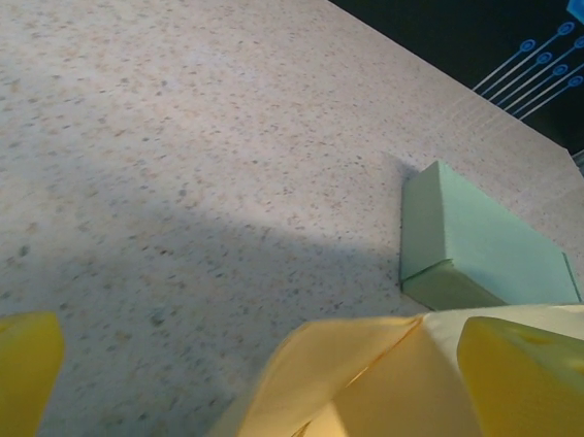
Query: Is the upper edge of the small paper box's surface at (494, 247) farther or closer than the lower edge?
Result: farther
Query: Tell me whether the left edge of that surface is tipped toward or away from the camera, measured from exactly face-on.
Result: toward
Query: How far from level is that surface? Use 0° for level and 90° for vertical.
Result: 1°
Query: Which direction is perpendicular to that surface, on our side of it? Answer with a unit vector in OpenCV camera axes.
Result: (0.54, -0.47, -0.70)
